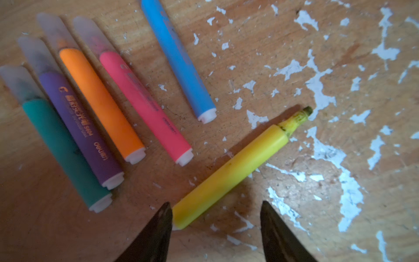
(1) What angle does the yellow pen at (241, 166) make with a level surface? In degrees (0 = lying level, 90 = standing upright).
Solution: 1°.
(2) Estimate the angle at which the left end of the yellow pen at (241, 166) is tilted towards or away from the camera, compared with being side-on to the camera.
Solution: 5° away from the camera.
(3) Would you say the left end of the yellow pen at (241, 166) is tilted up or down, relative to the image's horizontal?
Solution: Down.
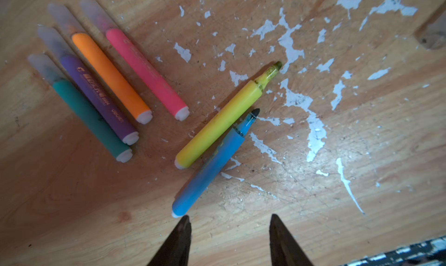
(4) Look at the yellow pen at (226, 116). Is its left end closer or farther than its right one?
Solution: Farther.
